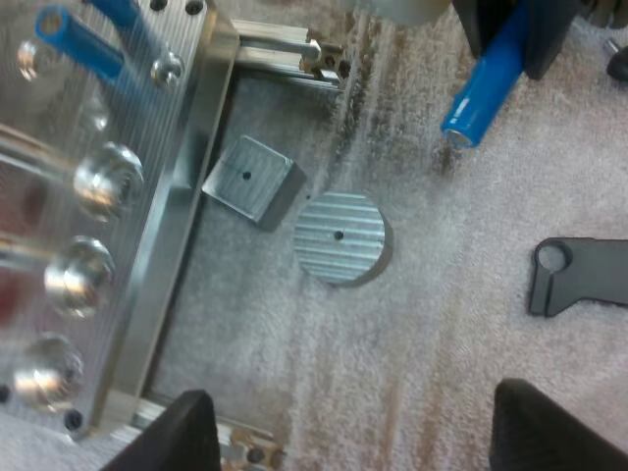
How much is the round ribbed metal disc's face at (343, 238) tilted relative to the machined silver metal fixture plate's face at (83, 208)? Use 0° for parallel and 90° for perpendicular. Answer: 2 degrees
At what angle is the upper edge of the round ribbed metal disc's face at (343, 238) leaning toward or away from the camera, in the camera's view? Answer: 8 degrees away
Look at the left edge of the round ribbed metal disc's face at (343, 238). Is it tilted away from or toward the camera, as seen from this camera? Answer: away
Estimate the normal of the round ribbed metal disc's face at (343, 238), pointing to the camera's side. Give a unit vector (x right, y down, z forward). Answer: x=-0.27, y=-0.14, z=-0.95
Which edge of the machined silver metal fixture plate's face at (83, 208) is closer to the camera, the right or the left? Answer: right
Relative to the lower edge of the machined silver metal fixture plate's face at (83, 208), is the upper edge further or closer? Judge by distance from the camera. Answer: further
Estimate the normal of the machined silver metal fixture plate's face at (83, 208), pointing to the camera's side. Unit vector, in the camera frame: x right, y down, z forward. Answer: x=-0.25, y=-0.17, z=-0.95
